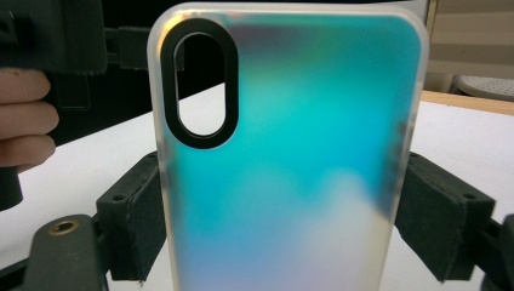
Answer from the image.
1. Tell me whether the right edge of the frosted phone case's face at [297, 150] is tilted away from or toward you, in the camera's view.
away
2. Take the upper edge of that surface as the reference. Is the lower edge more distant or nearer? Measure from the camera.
more distant
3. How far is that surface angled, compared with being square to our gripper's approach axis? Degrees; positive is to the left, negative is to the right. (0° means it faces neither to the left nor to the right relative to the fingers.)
-4
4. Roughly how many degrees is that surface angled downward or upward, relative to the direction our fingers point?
1 degree down
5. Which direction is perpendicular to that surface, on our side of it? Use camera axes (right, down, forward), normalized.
(0.08, 0.32, -0.94)
